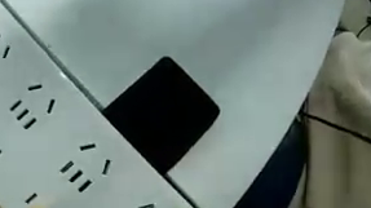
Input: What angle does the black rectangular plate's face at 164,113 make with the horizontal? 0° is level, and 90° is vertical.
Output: 1 degree
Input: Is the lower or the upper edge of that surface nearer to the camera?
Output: The lower edge
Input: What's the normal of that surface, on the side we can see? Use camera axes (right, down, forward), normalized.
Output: (0.33, -0.27, -0.90)
